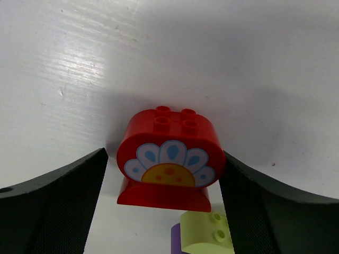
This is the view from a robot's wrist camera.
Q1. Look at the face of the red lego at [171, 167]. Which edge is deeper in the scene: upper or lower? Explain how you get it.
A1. Normal (right, down, forward): [0.01, 0.51, -0.86]
Result: lower

